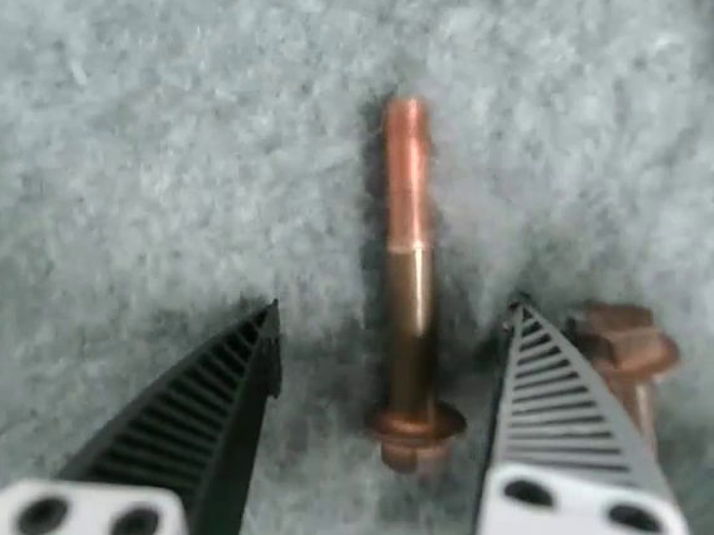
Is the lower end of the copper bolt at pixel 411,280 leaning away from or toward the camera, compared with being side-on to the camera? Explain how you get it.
Ends: lower 416,472; upper 407,99
Axis, upper to lower (right, down, forward): (0.03, 0.98, 0.18)
Result: away from the camera

